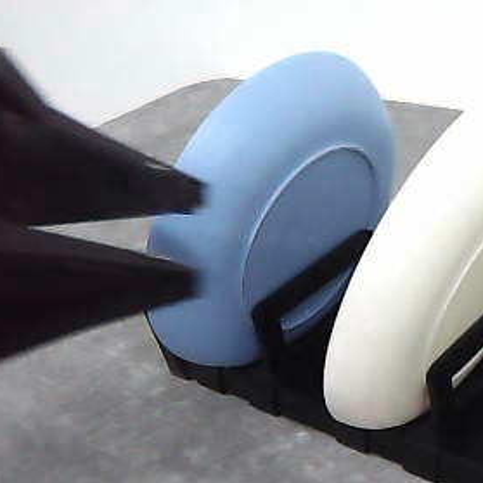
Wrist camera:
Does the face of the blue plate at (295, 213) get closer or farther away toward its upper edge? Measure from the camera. Closer
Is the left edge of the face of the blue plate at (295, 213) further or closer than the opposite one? Closer
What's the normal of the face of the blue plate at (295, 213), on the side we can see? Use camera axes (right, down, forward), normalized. x=0.69, y=0.48, z=-0.54
